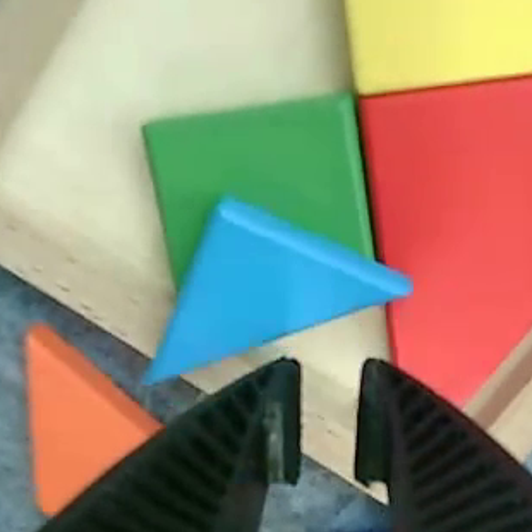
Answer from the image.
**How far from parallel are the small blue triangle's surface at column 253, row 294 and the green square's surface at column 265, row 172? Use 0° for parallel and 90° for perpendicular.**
6 degrees

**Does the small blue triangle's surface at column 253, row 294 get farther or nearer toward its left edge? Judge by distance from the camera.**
Farther

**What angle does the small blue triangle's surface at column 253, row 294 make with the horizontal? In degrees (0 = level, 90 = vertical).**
7 degrees

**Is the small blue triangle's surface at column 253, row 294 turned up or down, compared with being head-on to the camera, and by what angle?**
26 degrees down

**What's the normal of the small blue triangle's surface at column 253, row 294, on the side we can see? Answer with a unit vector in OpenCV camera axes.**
x=-0.13, y=0.41, z=-0.90

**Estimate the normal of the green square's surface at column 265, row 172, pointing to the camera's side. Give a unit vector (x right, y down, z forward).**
x=-0.10, y=0.31, z=-0.95

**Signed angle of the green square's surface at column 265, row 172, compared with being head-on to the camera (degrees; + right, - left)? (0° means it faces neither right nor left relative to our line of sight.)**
-6

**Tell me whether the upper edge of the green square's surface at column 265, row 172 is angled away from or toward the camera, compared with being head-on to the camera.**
Toward the camera

